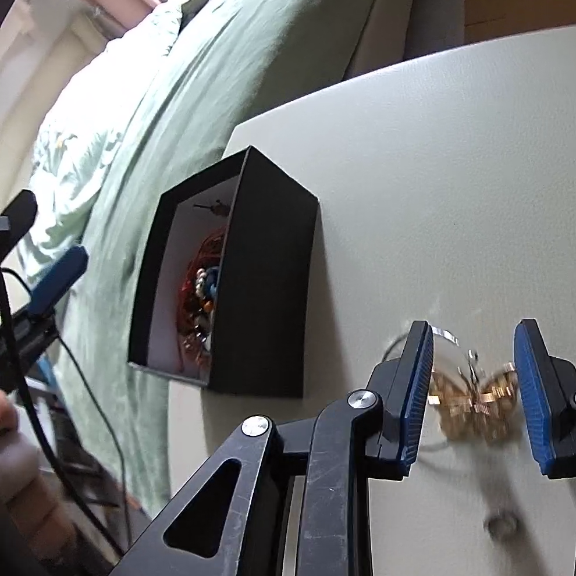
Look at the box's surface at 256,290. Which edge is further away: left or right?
The right edge.
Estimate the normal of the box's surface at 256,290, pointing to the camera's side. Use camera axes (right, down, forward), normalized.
[0.72, -0.08, -0.69]
